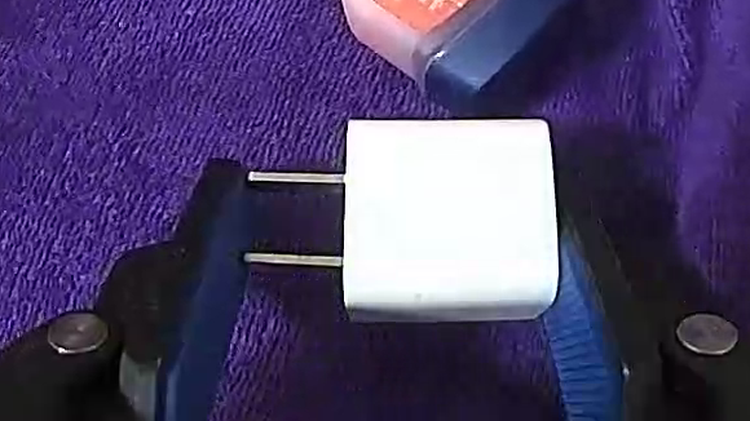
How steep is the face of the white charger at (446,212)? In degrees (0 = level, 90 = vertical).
2 degrees
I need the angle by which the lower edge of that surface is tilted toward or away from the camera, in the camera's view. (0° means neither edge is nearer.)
toward by 13 degrees
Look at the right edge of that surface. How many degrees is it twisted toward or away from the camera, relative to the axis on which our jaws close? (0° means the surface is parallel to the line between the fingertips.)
toward by 4 degrees
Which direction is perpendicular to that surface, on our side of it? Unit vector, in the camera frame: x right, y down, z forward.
[-0.08, -0.24, -0.97]
